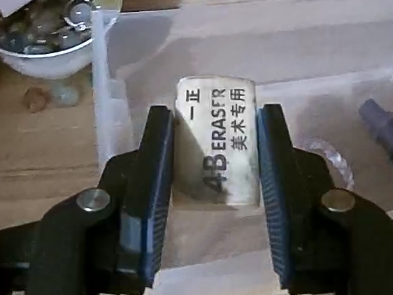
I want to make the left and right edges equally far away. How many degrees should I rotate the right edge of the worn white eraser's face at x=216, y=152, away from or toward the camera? Turn it away from the camera by 6°.
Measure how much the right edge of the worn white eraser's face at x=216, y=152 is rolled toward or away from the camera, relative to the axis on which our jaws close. Toward the camera by 7°.
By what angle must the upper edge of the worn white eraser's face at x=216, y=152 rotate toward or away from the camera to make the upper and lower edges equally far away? Turn it toward the camera by 10°.
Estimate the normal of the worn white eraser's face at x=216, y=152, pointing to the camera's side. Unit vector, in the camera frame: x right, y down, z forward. (-0.15, -0.18, -0.97)
